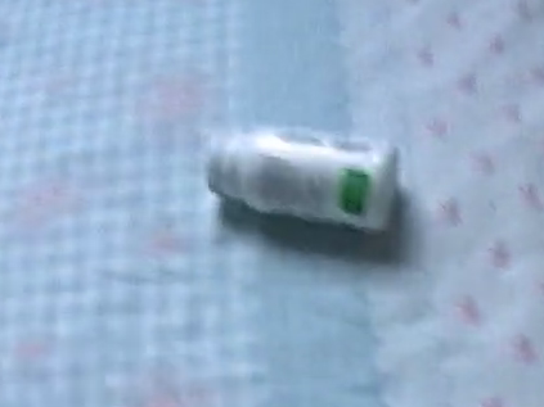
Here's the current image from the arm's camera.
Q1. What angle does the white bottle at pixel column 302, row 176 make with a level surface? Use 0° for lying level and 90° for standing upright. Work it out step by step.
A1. Ends: right column 397, row 192; left column 207, row 161
Axis, left to right (right, down, forward): (0.93, 0.16, -0.33)
Up: (-0.14, -0.59, -0.80)
Result: 2°

